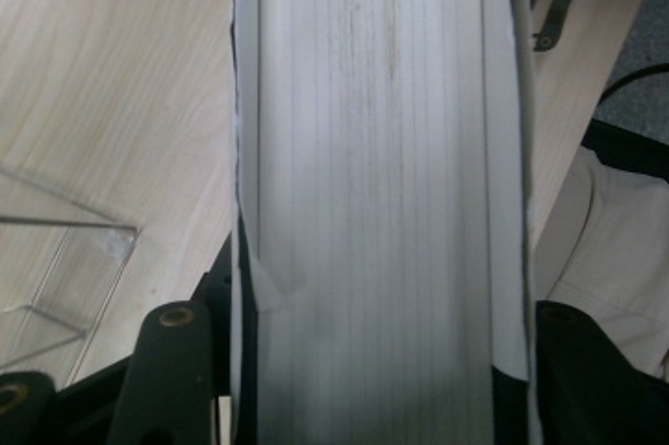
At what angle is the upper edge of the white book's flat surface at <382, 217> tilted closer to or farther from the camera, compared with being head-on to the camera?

Farther from the camera by 1 degree

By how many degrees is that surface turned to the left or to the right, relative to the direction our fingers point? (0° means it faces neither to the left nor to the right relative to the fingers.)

To the left by 3 degrees

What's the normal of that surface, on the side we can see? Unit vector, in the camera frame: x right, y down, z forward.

[0.02, 0.00, -1.00]

